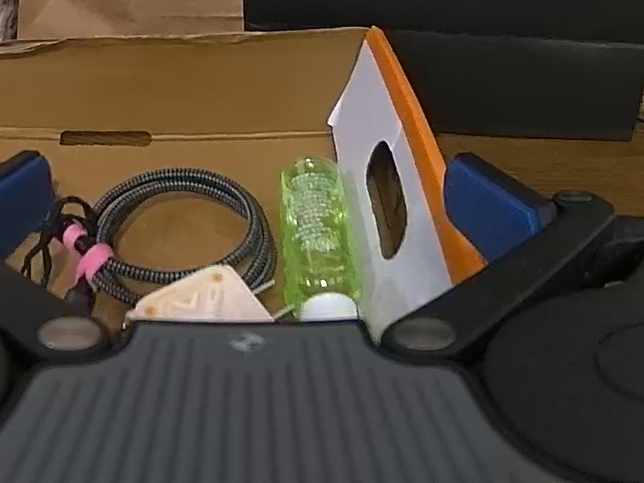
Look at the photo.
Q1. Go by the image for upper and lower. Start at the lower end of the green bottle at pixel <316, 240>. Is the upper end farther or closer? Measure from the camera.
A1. farther

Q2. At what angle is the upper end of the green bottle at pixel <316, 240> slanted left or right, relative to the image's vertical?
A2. 5 degrees left

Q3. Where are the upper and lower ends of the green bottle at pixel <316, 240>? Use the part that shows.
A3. <309, 157> and <322, 322>

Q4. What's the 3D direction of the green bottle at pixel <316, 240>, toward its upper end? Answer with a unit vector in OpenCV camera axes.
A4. [-0.07, -0.74, 0.67]

